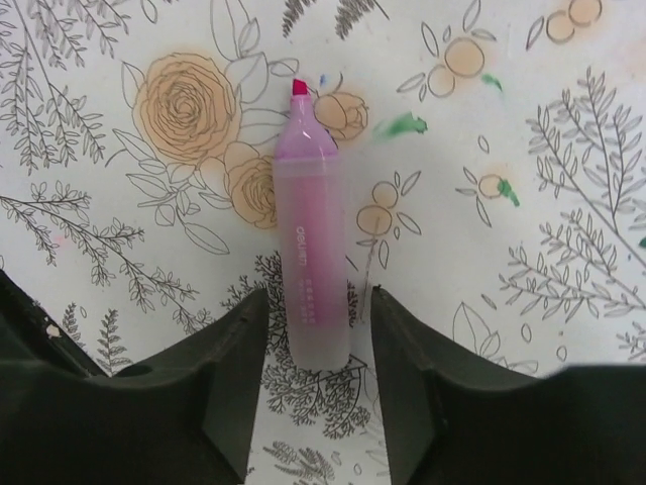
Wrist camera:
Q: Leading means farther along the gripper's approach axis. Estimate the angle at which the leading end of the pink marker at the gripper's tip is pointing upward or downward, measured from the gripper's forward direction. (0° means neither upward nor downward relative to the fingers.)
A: Upward by 56 degrees.
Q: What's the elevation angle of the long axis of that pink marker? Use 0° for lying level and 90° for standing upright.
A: 1 degree.
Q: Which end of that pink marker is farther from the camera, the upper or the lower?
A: The lower end.
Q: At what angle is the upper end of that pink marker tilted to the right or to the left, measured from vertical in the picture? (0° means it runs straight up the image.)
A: To the left by 4 degrees.
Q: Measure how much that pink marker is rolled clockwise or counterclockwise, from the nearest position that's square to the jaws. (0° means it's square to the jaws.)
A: Counterclockwise by 4 degrees.
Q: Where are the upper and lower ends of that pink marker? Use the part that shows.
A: [298, 80] and [320, 370]
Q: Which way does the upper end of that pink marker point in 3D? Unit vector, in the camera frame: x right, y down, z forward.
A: [-0.06, -0.96, -0.26]
